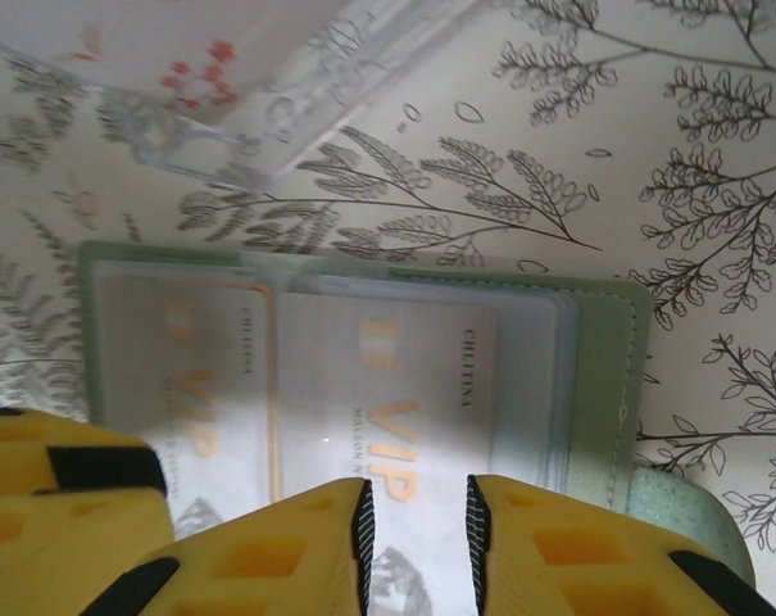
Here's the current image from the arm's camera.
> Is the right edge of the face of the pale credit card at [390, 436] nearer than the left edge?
Yes.
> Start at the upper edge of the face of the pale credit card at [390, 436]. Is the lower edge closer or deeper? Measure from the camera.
Deeper.
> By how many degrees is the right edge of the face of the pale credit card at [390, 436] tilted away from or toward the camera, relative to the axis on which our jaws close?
18 degrees toward.
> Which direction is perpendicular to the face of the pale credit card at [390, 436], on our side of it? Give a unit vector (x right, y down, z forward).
x=-0.36, y=0.17, z=-0.92
